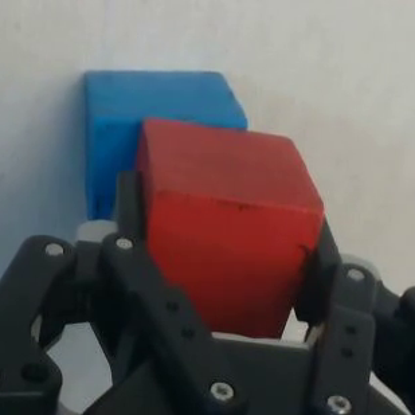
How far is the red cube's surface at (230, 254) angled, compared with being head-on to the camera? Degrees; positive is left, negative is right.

-5

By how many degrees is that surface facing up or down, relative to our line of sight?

Down by 27 degrees.

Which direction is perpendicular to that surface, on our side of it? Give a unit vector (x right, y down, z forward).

[0.06, 0.41, -0.91]

